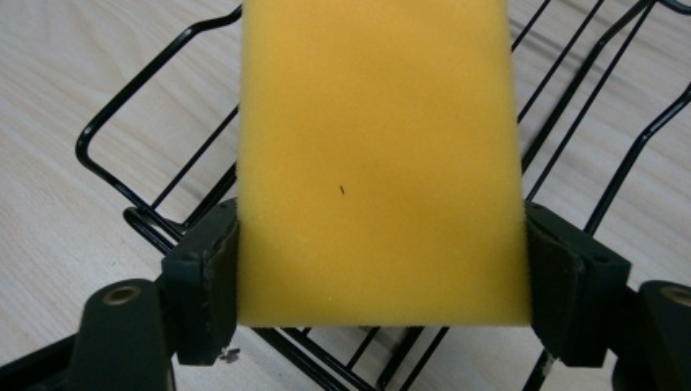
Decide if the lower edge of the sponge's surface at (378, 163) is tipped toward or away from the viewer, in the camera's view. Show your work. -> Normal (right, down, forward): (0.00, -0.09, -1.00)
Result: Toward
